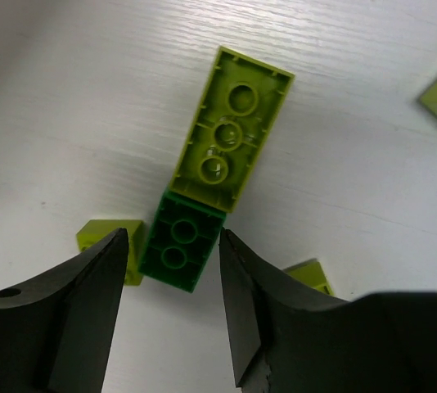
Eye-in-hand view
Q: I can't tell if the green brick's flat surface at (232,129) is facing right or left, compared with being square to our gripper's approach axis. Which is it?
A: Left
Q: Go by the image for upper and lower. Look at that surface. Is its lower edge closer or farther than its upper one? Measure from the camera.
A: Farther
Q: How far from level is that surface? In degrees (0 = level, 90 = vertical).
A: 2 deg
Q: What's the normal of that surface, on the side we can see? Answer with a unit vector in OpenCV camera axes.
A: (-0.10, 0.35, -0.93)
